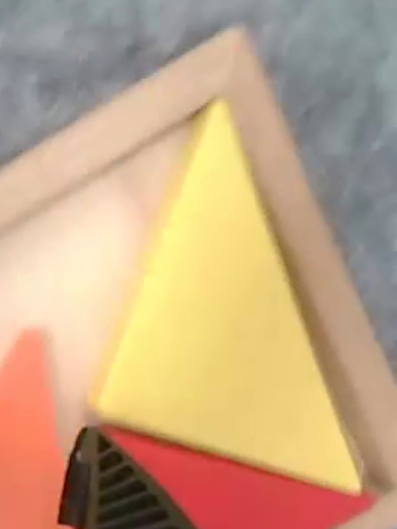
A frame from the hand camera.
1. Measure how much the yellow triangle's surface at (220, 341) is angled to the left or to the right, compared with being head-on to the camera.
28 degrees right
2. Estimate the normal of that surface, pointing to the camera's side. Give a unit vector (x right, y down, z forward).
[0.44, 0.07, -0.90]
